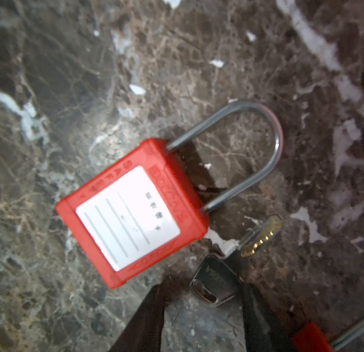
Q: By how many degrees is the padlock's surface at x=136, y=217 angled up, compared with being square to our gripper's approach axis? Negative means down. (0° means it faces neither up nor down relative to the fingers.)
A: 16
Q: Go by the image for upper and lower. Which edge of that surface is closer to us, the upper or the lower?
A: Upper
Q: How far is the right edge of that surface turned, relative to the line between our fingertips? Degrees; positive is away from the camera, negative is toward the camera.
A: -4
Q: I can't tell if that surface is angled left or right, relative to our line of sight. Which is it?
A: Left
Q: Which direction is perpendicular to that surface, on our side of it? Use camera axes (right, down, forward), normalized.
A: x=-0.16, y=0.16, z=-0.97
